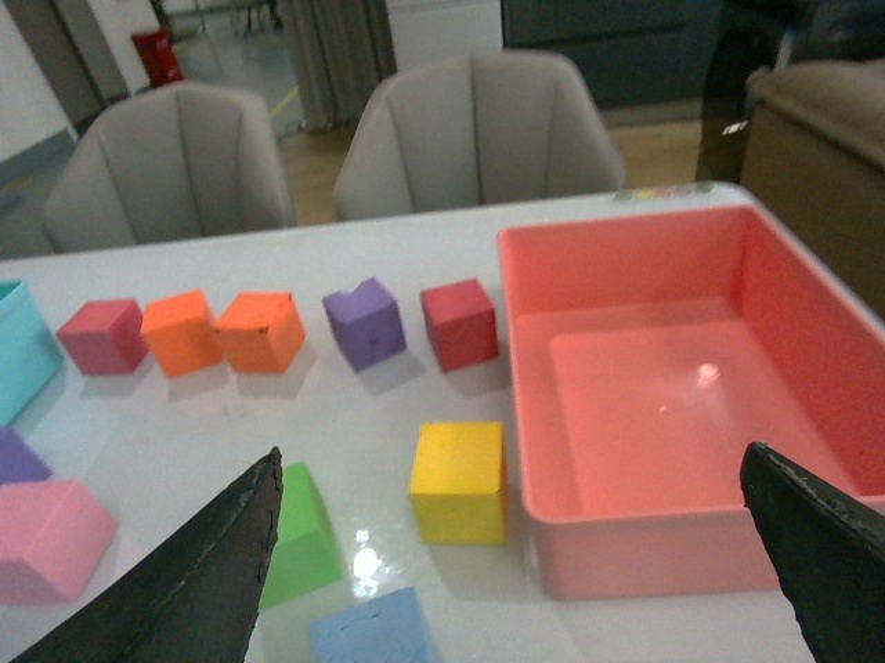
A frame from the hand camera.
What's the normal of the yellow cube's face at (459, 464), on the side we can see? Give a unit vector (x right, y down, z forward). [-0.14, -0.78, -0.61]
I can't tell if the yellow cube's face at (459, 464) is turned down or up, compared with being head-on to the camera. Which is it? up
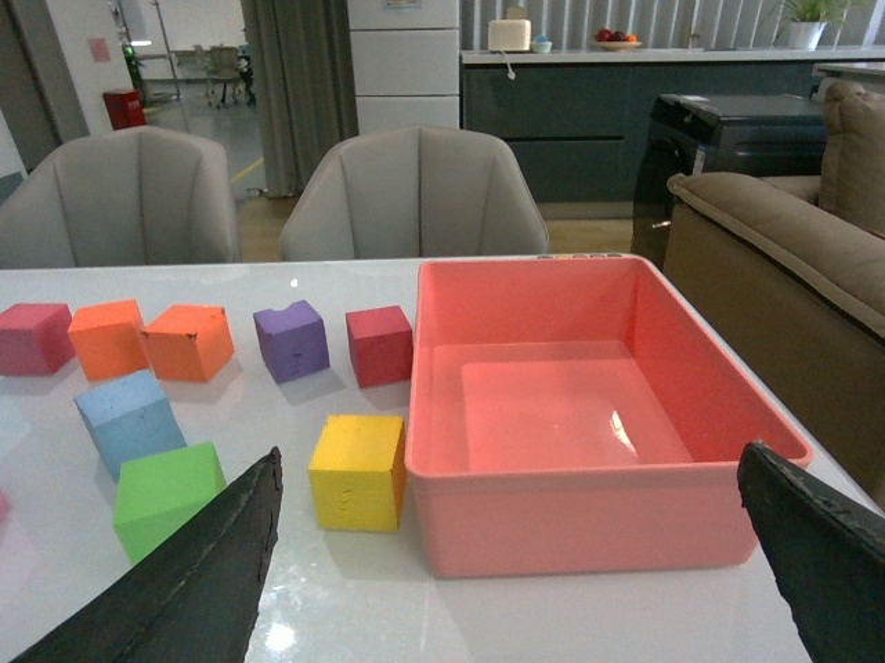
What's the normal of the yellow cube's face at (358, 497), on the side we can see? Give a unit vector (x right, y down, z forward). [-0.08, 0.50, -0.86]
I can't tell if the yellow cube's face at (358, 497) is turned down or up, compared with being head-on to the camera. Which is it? down
